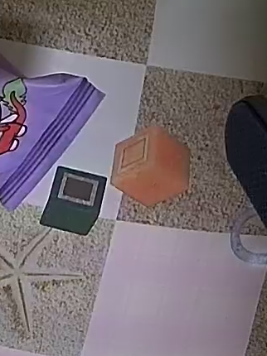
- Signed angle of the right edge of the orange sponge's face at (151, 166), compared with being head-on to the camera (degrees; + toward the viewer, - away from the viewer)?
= -8
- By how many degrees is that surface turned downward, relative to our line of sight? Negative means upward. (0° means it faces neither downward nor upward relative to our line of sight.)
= 4
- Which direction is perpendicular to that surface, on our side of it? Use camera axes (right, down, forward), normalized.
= x=0.11, y=0.10, z=-0.99
